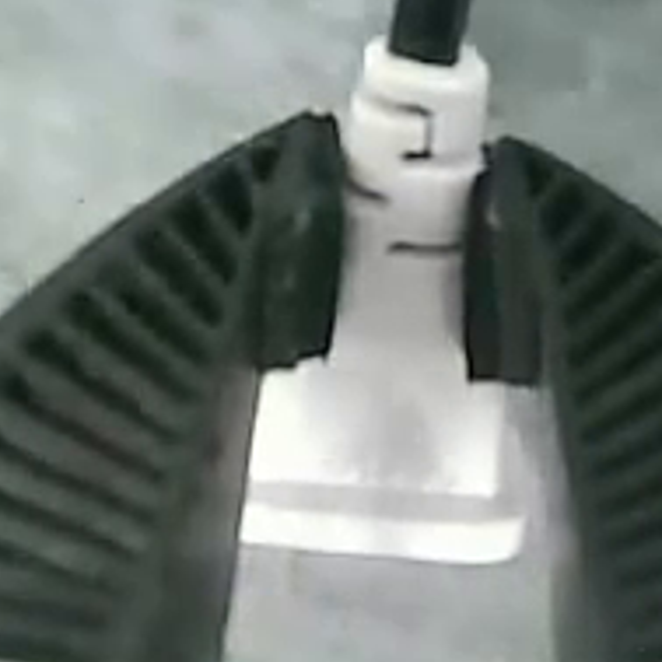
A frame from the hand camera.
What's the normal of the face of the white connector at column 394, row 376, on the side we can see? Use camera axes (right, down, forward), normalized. (-0.07, 0.41, -0.91)
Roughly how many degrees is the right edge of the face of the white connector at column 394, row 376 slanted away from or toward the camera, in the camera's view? 2° toward
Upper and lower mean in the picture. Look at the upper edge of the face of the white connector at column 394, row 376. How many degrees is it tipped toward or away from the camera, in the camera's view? 26° toward
